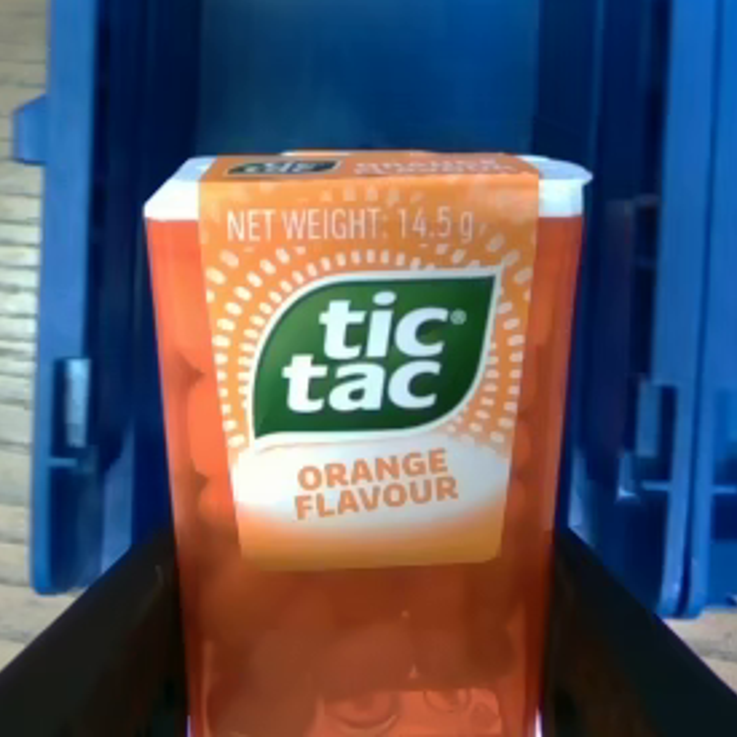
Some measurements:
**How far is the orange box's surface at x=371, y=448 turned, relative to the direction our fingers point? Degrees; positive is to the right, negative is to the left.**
6

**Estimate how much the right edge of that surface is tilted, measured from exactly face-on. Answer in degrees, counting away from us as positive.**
3

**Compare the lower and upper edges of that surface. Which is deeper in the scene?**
The lower edge.

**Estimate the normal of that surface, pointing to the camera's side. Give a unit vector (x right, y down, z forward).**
x=0.05, y=0.33, z=-0.94

